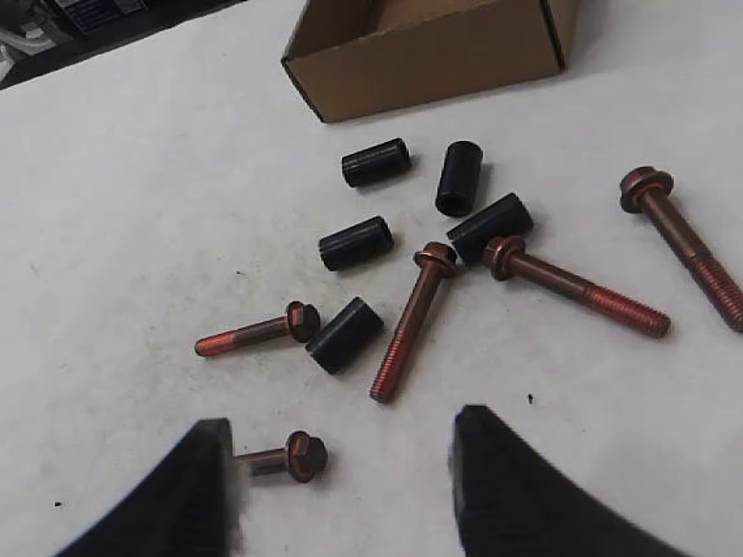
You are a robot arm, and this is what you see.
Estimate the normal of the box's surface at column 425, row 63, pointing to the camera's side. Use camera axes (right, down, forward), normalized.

x=-0.22, y=0.81, z=-0.54

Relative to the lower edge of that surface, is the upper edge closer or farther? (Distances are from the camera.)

closer

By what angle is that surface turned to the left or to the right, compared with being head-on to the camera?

12° to the left

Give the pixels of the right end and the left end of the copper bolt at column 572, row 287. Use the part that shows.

column 668, row 329 and column 486, row 248

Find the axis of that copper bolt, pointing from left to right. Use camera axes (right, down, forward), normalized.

x=0.65, y=0.38, z=-0.66

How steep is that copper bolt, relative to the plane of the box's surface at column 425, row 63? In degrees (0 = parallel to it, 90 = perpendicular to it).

31°

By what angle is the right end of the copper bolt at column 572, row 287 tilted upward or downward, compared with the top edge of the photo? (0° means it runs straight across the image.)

24° downward

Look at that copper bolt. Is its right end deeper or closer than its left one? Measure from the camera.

closer

